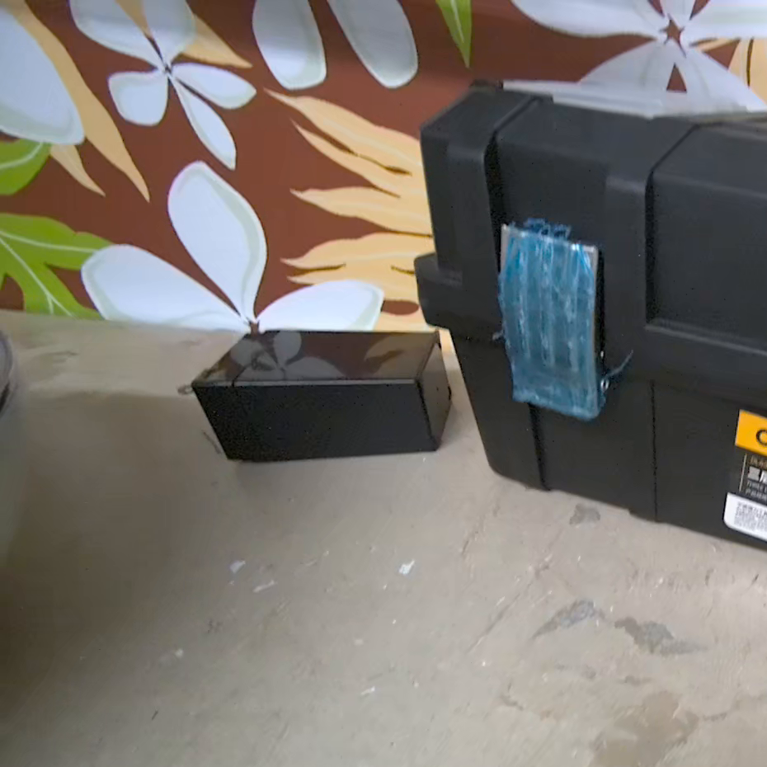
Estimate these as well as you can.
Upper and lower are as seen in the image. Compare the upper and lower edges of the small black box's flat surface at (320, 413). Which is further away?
lower

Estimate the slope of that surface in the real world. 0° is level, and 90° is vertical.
89°

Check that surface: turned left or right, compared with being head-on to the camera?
left

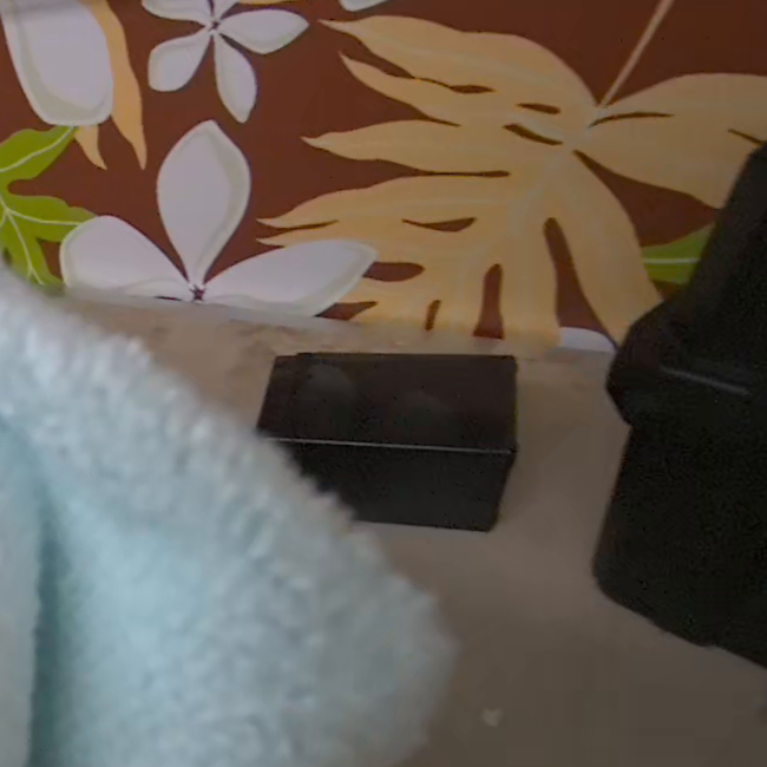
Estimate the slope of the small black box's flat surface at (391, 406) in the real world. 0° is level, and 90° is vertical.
1°

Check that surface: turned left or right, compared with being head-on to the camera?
right

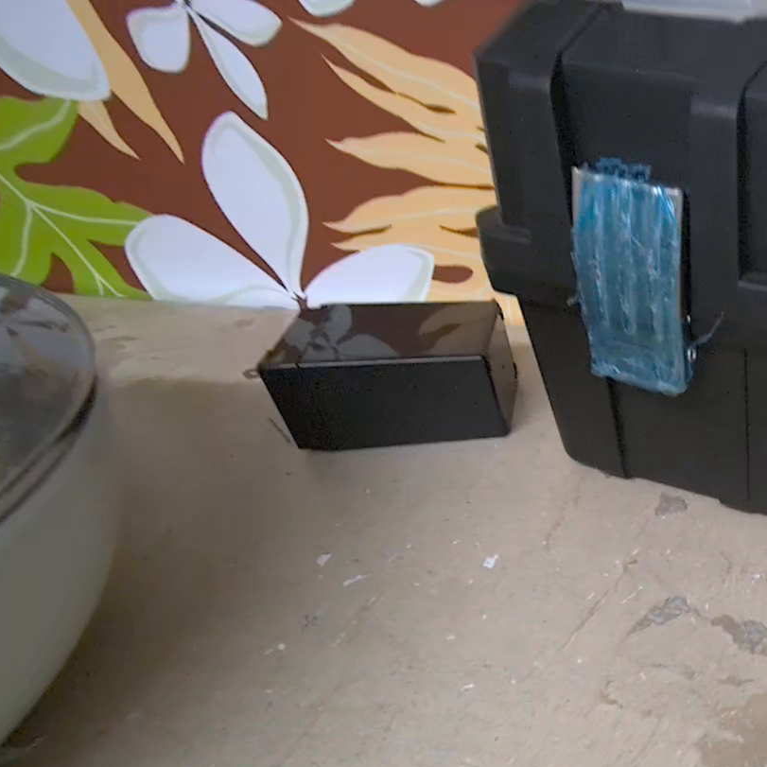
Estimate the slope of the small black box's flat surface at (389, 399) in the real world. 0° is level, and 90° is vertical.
90°

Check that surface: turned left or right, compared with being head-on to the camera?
left

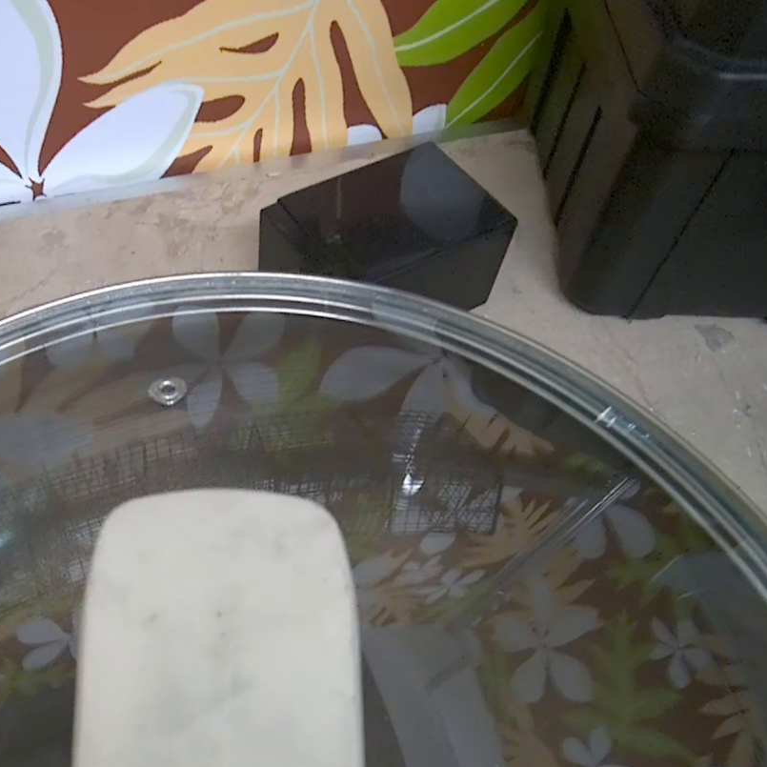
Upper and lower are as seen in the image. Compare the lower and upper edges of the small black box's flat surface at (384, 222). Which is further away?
upper

